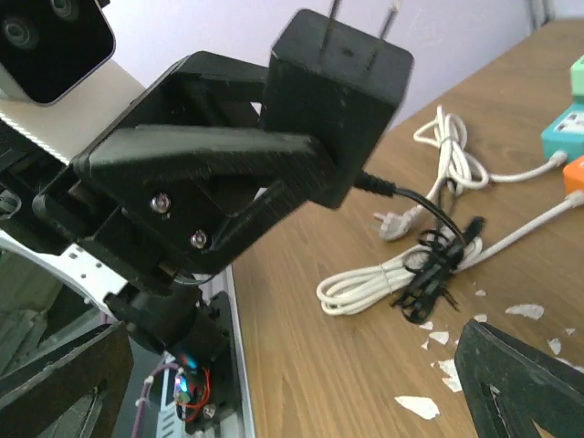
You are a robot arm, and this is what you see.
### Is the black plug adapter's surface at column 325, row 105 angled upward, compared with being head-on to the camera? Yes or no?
no

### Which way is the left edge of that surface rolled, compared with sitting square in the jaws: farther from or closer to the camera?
farther

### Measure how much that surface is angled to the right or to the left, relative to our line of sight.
16° left

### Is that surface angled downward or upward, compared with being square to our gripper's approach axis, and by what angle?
25° down

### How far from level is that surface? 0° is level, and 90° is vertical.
86°

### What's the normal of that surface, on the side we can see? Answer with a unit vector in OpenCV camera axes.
(-0.30, 0.74, -0.60)

